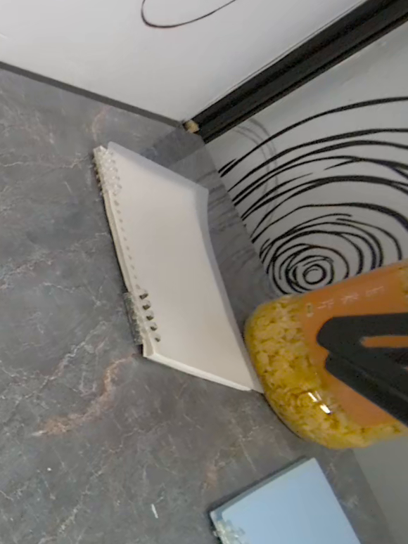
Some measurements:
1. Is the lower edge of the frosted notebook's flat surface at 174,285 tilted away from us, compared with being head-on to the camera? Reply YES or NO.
NO
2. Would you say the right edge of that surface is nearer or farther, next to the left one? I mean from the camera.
farther
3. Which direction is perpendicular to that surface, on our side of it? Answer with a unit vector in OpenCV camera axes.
[0.85, -0.39, -0.36]
